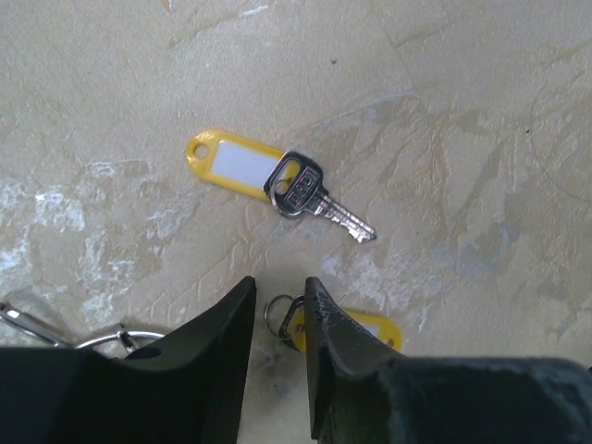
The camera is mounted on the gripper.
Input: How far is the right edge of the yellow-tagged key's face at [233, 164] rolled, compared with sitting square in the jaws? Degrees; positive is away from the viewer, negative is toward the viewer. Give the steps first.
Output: Normal (right, down, forward): (0.08, 0.00, -1.00)
Line between the fingertips: (1.00, 0.00, 0.00)
Result: 4
